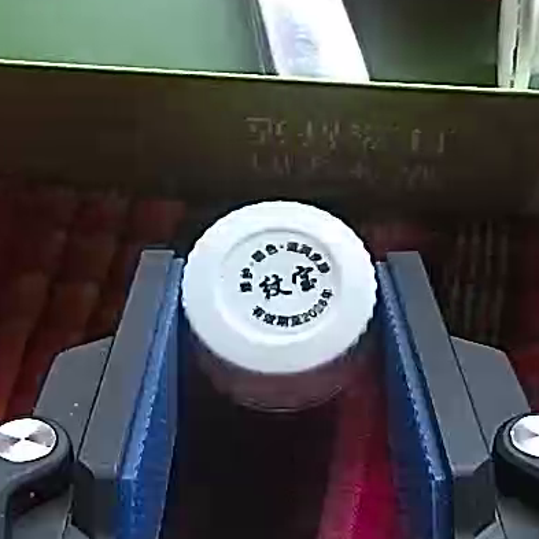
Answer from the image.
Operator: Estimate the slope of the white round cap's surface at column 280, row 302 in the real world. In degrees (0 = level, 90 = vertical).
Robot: 3 degrees
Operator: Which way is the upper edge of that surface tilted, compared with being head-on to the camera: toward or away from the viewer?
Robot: Away from the viewer
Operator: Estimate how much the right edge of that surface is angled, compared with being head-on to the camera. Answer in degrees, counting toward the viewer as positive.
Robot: 2
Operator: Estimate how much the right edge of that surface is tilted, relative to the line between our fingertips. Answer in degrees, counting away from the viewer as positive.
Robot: -3
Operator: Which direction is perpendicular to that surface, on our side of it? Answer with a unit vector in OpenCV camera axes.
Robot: (-0.05, -0.47, -0.88)
